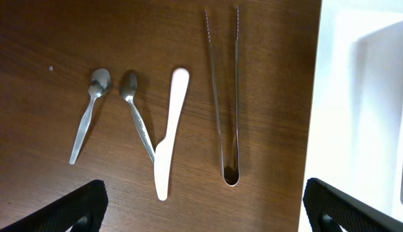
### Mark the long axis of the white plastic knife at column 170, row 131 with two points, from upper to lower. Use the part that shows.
column 183, row 68 and column 156, row 199

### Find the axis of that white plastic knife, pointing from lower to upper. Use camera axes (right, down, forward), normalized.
x=0.21, y=-0.98, z=0.00

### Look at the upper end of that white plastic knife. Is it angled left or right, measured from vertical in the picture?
Right

